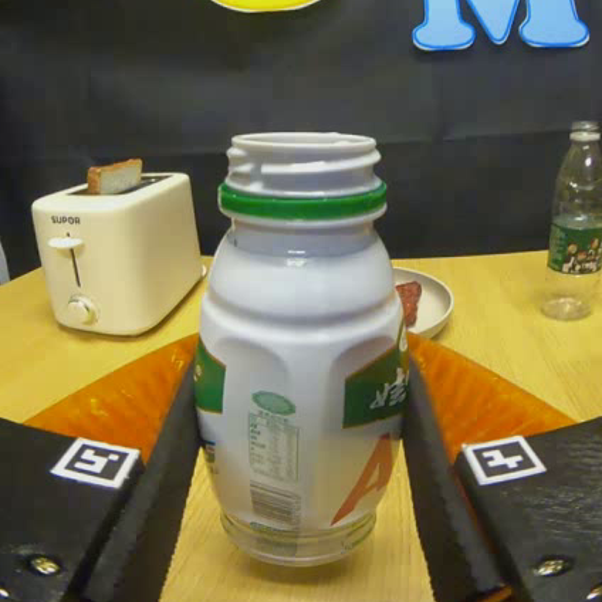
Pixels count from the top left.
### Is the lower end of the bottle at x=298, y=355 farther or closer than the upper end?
farther

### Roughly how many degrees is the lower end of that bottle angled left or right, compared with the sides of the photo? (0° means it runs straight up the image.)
left by 4°

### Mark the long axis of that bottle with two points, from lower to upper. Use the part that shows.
x=282, y=565 and x=313, y=133

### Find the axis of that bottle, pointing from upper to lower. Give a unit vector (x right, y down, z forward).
[-0.06, 0.95, 0.32]

